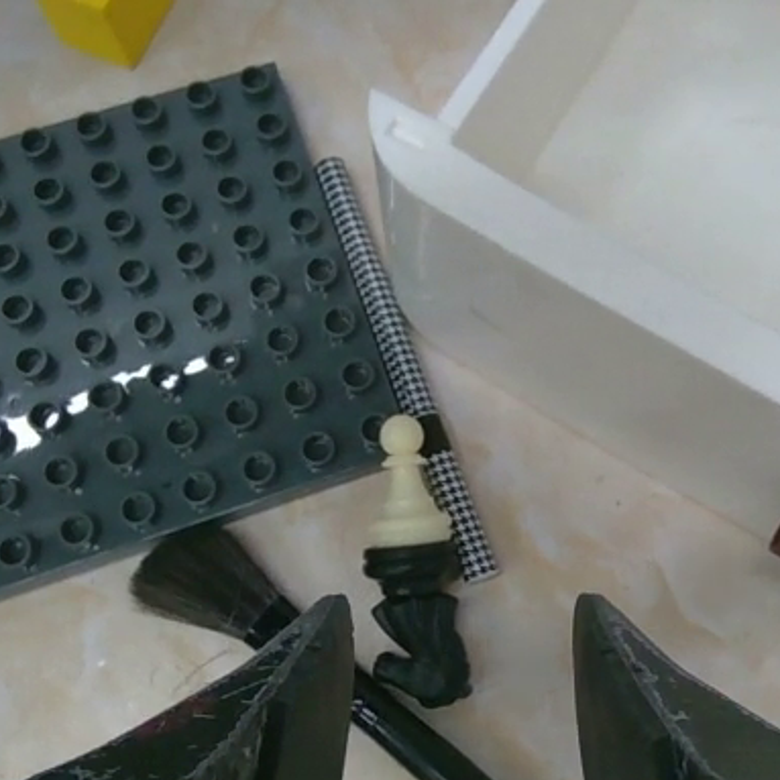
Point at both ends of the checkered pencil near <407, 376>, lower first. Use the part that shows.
<485, 578> and <324, 160>

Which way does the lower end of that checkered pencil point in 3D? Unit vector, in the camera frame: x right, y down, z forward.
[0.33, 0.88, -0.34]

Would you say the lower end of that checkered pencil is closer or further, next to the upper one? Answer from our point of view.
Closer

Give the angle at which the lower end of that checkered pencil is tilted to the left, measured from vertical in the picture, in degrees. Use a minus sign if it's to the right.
-21

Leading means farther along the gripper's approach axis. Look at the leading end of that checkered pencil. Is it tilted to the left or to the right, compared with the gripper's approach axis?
Left

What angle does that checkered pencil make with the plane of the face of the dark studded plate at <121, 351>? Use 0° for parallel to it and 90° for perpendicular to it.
0 degrees

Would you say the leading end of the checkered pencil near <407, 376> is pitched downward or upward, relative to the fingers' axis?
Up

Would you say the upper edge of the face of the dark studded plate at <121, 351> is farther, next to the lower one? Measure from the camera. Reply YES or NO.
YES

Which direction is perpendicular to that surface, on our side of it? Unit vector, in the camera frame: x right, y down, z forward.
[-0.05, -0.35, -0.93]

